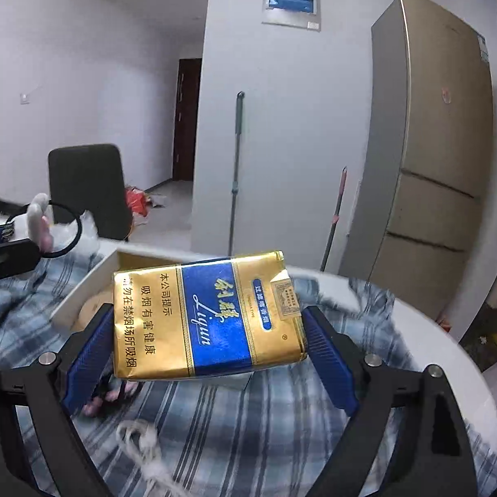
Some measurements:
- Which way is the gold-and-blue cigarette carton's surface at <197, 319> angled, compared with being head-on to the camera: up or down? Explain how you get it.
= Normal (right, down, forward): x=0.15, y=-0.51, z=-0.85
Result: up
